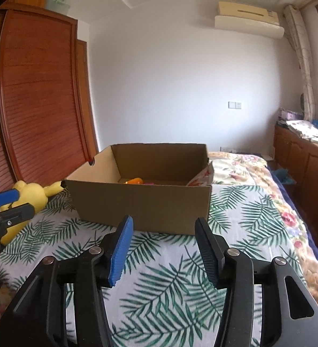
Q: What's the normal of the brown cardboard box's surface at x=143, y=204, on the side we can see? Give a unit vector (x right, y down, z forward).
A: [-0.20, 0.49, -0.85]
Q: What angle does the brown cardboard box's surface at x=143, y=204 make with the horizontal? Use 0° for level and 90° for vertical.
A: 88°
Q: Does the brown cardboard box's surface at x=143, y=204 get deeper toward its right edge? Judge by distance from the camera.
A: no
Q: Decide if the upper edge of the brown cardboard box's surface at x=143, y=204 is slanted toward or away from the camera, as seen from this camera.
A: toward the camera
